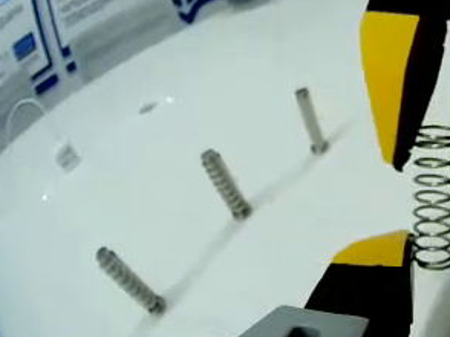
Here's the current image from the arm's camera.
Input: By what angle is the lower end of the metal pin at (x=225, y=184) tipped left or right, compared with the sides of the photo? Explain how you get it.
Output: Ends: lower (x=245, y=218); upper (x=206, y=150)
Result: 30 deg right
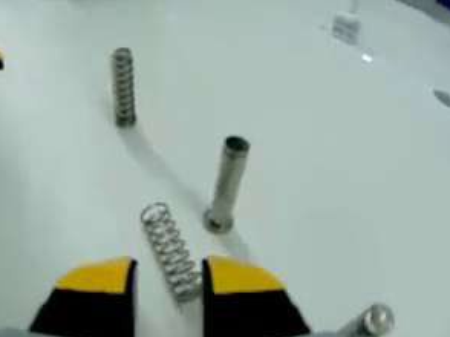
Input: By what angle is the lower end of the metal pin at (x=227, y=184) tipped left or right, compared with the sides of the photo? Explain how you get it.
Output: Ends: lower (x=215, y=232); upper (x=238, y=136)
Result: 13 deg left
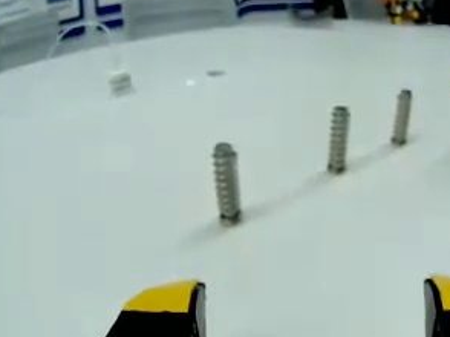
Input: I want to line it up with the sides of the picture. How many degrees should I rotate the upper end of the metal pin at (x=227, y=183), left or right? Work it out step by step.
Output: Ends: upper (x=224, y=142); lower (x=231, y=224)
Result: Turn it 5 deg right
